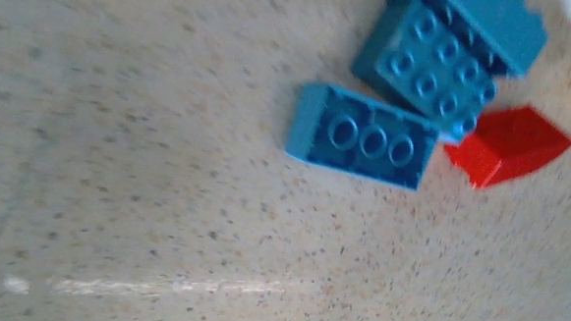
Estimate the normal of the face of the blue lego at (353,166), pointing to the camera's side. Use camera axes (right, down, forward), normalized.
(0.42, 0.15, -0.90)
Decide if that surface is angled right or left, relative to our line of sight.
Right
